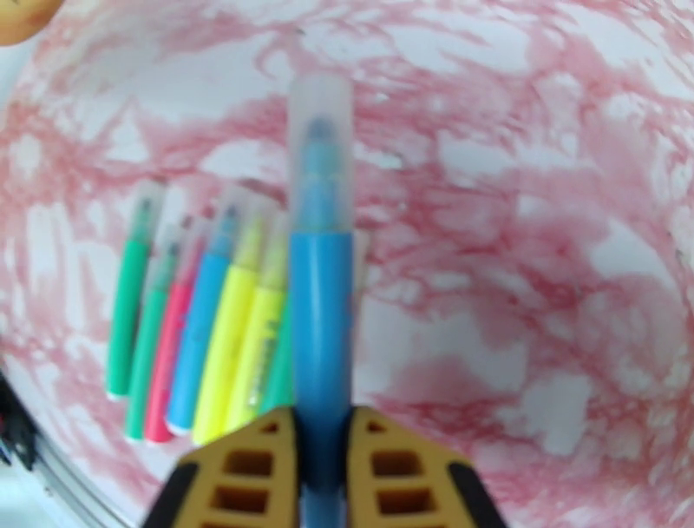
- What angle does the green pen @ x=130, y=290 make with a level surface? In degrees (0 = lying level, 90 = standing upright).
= 5°.
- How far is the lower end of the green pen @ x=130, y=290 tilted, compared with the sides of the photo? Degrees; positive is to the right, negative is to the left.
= -10
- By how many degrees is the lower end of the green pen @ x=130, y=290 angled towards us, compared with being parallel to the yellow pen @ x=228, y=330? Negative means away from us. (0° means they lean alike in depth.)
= 8
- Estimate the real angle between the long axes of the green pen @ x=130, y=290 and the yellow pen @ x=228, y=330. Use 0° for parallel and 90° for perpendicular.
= 8°.
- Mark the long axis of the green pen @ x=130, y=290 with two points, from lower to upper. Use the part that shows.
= x=117, y=400 and x=155, y=182
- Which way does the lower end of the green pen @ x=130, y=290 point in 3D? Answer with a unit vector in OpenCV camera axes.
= [-0.13, 0.97, -0.19]
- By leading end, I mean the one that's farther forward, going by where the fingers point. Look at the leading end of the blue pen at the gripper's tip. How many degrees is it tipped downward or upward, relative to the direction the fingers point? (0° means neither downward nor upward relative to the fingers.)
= Up by 64°.
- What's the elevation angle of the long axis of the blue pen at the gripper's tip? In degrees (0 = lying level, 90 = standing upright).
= 10°.
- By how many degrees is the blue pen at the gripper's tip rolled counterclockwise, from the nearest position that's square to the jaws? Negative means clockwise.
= 0
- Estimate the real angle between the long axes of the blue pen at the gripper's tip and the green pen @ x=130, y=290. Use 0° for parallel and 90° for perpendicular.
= 16°.
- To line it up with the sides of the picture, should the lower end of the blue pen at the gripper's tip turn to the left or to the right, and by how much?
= 0°.
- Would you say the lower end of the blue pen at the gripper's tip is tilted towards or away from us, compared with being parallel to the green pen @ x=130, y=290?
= Away.
